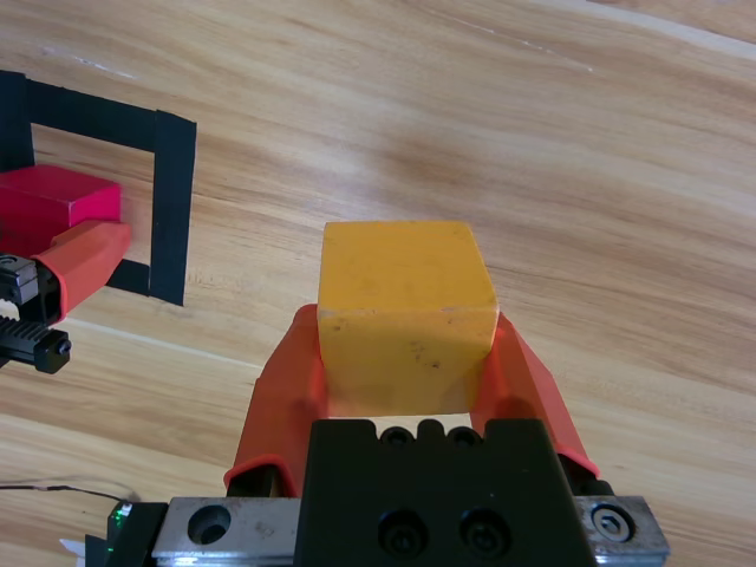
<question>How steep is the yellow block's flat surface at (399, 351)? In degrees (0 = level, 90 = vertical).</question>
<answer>13°.</answer>
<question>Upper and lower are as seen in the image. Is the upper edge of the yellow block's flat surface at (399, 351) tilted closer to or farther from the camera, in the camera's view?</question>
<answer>Closer.</answer>
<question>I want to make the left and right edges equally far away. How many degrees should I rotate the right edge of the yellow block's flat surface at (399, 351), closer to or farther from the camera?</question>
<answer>Turn it closer to the camera by 6°.</answer>
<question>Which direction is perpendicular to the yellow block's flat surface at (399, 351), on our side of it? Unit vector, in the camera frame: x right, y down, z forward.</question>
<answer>(0.04, 0.58, -0.81)</answer>
